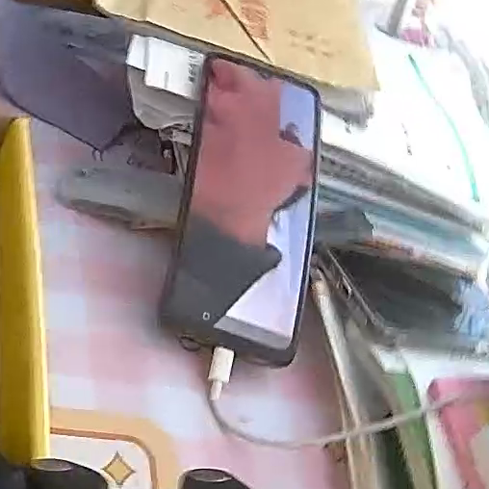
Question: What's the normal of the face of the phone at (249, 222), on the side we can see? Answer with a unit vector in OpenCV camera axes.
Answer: (0.34, -0.36, -0.87)

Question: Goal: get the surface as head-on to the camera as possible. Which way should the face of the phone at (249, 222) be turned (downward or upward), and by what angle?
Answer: Turn it 24 deg down

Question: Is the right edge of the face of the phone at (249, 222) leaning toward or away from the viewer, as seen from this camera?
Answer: Away

